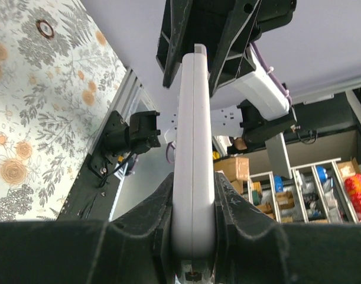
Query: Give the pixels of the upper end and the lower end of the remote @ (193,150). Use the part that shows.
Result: (193,44) and (193,257)
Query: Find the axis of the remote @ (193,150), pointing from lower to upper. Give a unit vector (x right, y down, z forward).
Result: (0.03, -0.75, 0.66)
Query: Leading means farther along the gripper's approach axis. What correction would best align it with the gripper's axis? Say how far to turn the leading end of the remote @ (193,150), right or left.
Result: turn it right by 1°
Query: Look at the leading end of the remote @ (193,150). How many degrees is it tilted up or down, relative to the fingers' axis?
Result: down by 1°
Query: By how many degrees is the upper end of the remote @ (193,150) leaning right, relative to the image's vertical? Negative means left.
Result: 0
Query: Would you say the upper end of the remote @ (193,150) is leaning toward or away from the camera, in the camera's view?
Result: away from the camera
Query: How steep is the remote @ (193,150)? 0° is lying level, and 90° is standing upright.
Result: 2°
